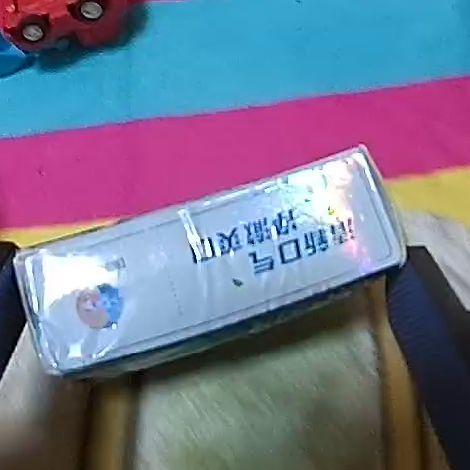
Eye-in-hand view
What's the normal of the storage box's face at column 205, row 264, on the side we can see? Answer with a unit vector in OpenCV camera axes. [0.04, -0.22, -0.97]
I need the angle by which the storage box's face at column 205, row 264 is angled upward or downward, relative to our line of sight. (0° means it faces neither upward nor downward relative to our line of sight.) 10° up
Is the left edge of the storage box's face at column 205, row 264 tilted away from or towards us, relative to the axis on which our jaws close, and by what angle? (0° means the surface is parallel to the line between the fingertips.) 0°
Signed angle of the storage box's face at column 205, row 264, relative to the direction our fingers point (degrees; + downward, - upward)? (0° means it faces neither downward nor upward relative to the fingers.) -41
